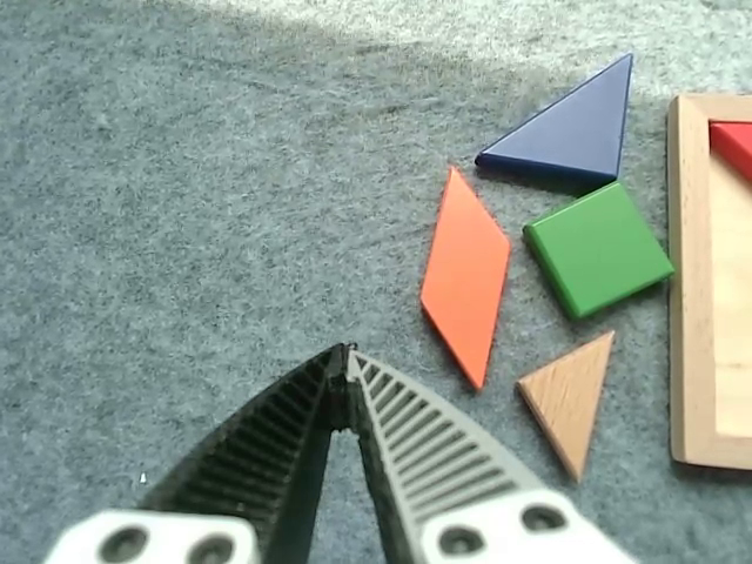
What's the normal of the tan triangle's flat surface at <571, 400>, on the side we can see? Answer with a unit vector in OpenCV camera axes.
(-0.06, -0.19, -0.98)
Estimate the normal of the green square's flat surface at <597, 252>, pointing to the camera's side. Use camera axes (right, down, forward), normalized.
(-0.08, -0.19, -0.98)
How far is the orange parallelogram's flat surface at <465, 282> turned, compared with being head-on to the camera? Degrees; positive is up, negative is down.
11
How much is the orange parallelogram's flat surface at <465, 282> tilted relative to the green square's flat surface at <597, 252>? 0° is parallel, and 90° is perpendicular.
1 degree
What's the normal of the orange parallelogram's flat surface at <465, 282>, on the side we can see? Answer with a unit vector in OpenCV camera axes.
(-0.09, -0.18, -0.98)
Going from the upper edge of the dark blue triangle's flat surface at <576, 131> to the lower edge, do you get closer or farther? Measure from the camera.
Closer
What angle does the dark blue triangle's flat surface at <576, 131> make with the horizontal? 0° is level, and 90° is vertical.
0 degrees
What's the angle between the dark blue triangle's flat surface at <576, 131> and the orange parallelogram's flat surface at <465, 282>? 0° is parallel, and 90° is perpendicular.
1 degree
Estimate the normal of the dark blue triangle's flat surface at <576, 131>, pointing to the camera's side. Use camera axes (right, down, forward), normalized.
(-0.07, -0.19, -0.98)
